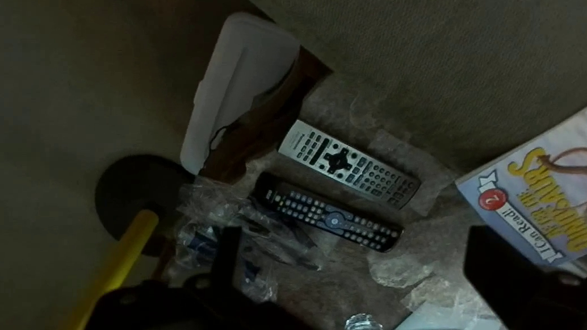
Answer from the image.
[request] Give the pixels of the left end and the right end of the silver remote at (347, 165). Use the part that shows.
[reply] (286, 133) and (412, 199)
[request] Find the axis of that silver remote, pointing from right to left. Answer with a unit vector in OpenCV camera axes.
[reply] (-0.85, -0.43, -0.30)
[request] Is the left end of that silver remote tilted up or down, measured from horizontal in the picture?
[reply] Up.
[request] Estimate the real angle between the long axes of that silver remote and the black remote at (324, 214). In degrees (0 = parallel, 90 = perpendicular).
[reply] 6°.
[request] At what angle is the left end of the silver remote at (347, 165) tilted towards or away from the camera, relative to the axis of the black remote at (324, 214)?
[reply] 6° towards the camera.
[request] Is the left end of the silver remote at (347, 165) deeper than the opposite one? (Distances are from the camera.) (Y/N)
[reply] N
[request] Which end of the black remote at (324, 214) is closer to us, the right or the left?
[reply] The left end.
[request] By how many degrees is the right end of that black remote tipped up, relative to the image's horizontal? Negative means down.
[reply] -23
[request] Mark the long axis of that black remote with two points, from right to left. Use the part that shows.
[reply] (396, 244) and (255, 185)
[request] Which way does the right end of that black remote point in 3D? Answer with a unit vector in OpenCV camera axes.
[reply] (0.90, 0.39, 0.20)
